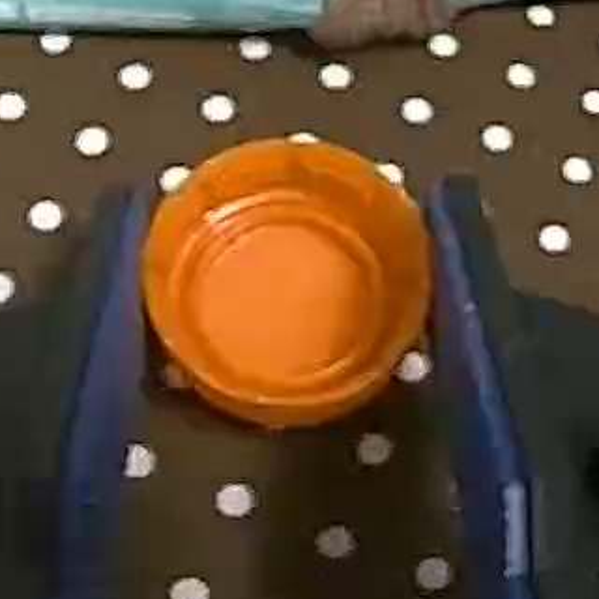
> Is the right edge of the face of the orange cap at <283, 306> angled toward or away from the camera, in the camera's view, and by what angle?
2 degrees toward the camera
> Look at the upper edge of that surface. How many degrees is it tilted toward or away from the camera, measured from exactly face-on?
3 degrees toward the camera
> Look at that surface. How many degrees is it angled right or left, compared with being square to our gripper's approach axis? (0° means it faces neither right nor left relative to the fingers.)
3 degrees left
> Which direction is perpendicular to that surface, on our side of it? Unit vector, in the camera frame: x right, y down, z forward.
(-0.01, 0.04, -1.00)
